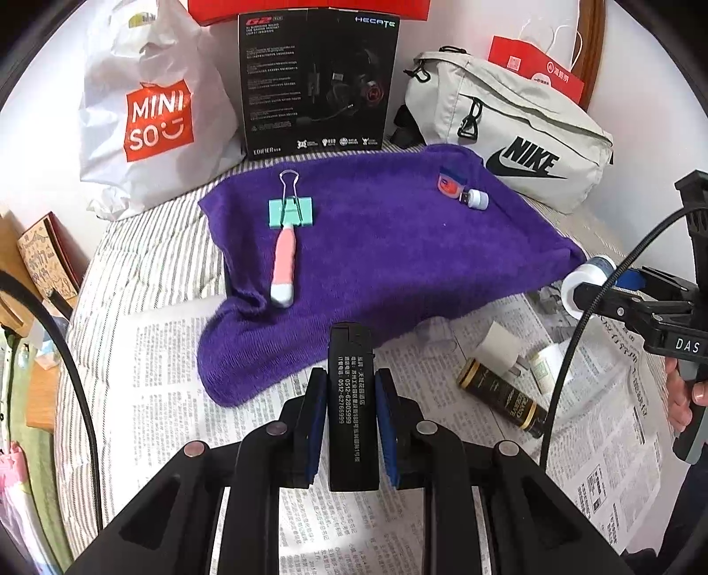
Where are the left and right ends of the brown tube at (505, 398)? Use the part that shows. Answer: (462, 368) and (546, 428)
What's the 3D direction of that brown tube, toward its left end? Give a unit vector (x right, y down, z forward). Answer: x=-0.76, y=-0.51, z=0.40
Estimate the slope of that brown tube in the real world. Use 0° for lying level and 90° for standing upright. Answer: 2 degrees
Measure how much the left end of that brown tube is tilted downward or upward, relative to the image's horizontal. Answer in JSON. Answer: {"direction": "up", "degrees": 36}
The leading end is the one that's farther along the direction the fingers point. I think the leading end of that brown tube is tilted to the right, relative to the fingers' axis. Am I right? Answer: no
